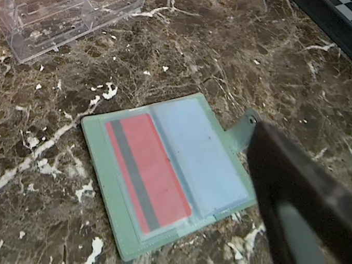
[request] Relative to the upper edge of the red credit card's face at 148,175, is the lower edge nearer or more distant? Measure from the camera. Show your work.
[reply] Normal (right, down, forward): [0.48, -0.43, -0.76]
Result: nearer
